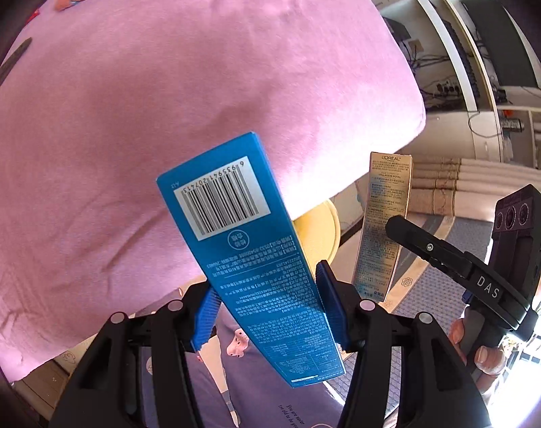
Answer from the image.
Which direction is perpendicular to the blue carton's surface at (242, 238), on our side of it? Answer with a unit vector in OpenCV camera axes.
(0.03, 0.27, -0.96)
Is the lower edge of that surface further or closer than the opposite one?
Further.
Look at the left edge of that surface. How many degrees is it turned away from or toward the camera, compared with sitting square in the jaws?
Toward by 1 deg.
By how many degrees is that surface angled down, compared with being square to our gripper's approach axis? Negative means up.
0
